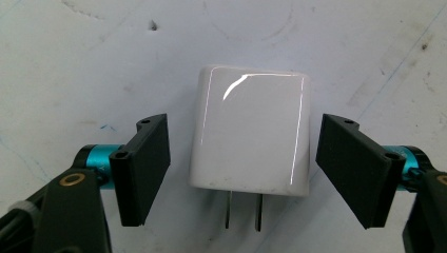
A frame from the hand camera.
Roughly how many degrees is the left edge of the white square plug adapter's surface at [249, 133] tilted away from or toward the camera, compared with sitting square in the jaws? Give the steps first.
Normal (right, down, forward): x=0.02, y=-0.14, z=-0.99
Line between the fingertips: x=1.00, y=0.00, z=0.00
Result: 1 degree toward

